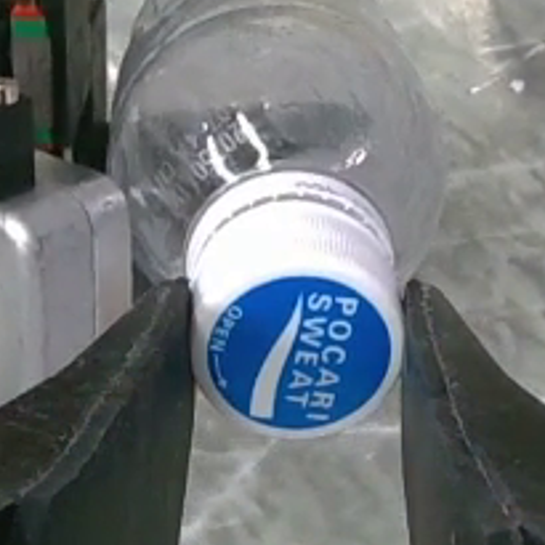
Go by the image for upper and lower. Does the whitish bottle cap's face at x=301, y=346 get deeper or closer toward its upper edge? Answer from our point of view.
Closer
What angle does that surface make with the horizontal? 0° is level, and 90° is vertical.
27°
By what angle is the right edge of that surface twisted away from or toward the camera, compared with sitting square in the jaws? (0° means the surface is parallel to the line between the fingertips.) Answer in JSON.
{"direction": "away", "degrees": 4}
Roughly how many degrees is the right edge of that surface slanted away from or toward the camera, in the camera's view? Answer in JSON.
{"direction": "away", "degrees": 2}
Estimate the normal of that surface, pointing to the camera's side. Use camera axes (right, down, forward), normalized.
x=0.00, y=0.47, z=-0.88
